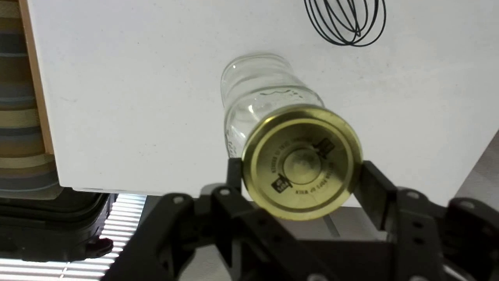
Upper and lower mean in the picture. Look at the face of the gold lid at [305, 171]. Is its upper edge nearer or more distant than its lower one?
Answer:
Nearer.
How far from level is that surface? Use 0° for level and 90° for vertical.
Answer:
25°.
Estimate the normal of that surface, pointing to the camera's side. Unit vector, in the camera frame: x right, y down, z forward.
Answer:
[-0.03, 0.11, -0.99]
